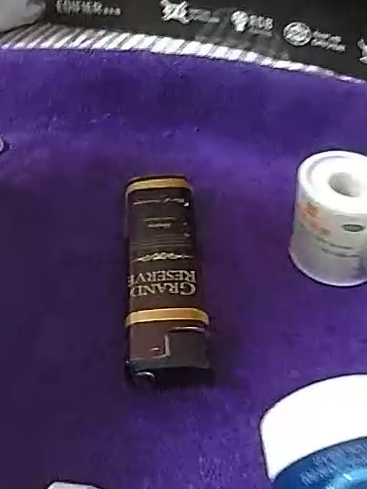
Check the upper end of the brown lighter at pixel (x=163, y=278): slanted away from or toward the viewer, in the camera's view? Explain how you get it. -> Ends: upper (x=155, y=176); lower (x=170, y=381)
Axis, lower to upper (right, down, forward): x=-0.08, y=-0.72, z=0.69
Result: away
